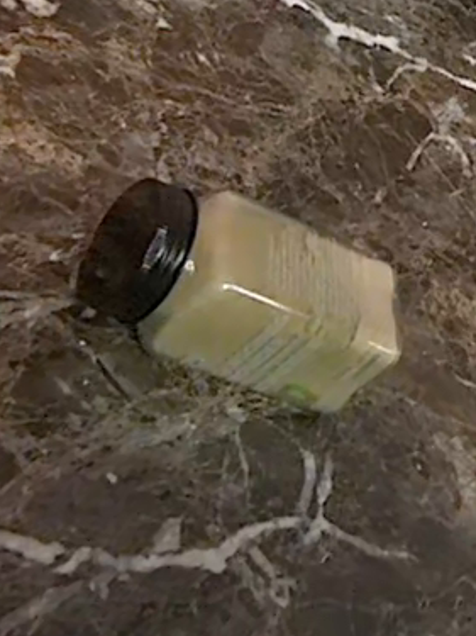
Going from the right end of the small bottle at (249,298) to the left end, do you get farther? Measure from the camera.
no
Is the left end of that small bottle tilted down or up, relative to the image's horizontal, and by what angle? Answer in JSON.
{"direction": "up", "degrees": 25}
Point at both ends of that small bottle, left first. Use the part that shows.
(97,228) and (394,364)
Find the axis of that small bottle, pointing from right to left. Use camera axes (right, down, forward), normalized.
x=-0.80, y=-0.37, z=-0.46
